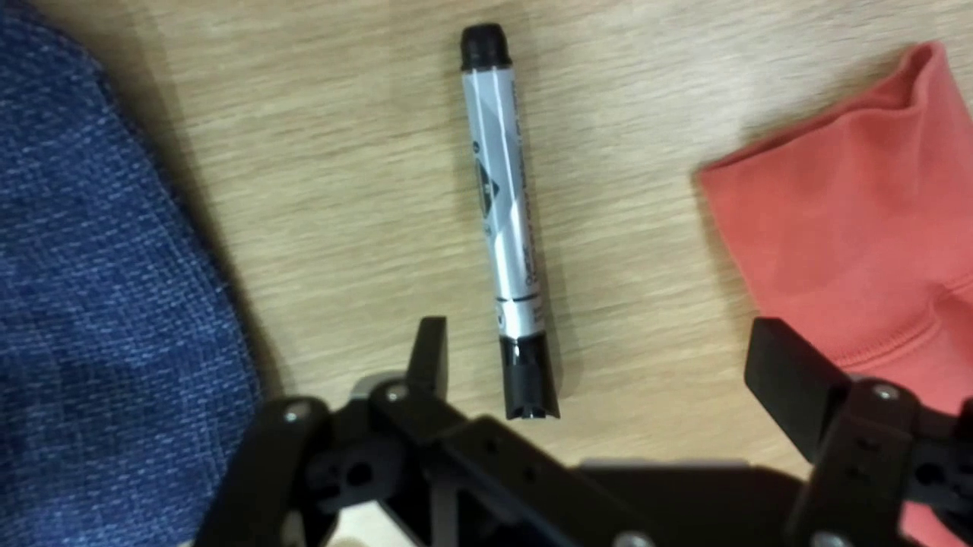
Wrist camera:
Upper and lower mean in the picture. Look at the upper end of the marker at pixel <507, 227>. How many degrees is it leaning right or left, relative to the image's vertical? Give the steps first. Ends: upper <481, 24>; lower <532, 419>
Result: 7° left
